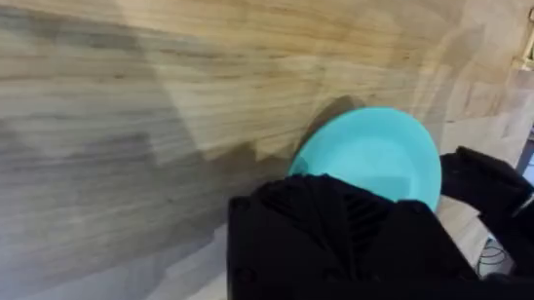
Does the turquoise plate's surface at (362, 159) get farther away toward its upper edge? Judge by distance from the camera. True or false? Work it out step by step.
Normal (right, down, forward): (0.40, 0.26, -0.88)
Result: false
